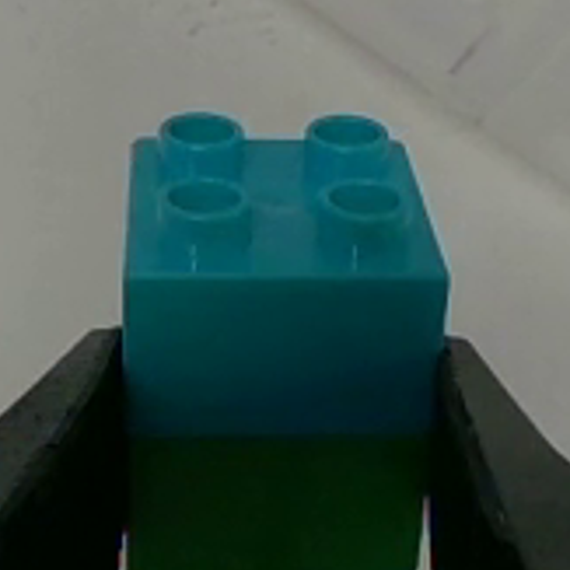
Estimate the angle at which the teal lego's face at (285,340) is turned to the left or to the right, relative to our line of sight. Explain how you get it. Normal (right, down, forward): x=0.06, y=0.48, z=-0.87
Result: to the right by 4°
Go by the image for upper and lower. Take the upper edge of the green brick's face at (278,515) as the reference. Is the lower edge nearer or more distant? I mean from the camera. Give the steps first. Normal (right, down, forward): x=0.05, y=0.48, z=-0.88
Result: more distant
